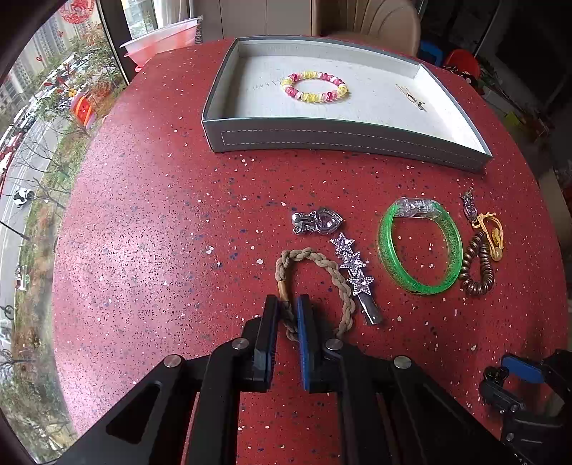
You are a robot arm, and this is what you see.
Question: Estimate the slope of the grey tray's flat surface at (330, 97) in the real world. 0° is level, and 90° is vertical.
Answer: 1°

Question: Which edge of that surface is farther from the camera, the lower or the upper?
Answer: upper

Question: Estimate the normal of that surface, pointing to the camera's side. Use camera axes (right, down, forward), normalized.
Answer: (0.05, -0.37, -0.93)

